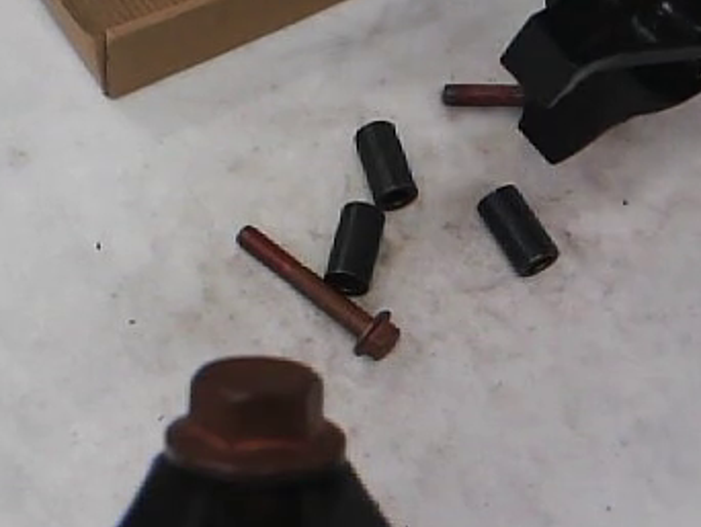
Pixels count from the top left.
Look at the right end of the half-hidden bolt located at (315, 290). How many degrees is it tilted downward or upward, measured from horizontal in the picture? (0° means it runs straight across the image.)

38 degrees downward

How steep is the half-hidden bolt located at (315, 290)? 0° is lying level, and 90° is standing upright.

6 degrees

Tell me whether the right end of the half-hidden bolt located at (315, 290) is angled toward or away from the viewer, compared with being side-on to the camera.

toward the viewer

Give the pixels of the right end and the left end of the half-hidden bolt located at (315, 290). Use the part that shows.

(393, 349) and (240, 232)

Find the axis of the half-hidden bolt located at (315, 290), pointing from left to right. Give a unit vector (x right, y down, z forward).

(0.76, 0.57, -0.31)

